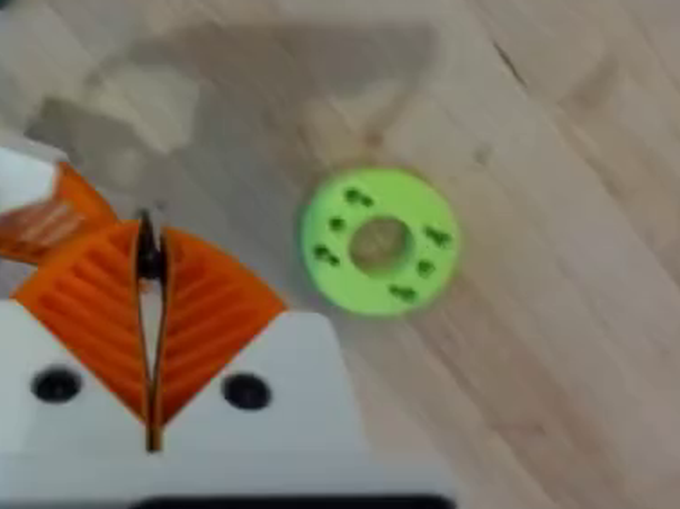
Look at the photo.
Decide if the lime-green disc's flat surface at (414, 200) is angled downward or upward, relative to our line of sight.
Down
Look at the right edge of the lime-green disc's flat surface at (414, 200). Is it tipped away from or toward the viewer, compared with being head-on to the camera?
Away
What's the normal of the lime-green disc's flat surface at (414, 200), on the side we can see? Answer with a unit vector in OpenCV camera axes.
[0.20, 0.32, -0.93]
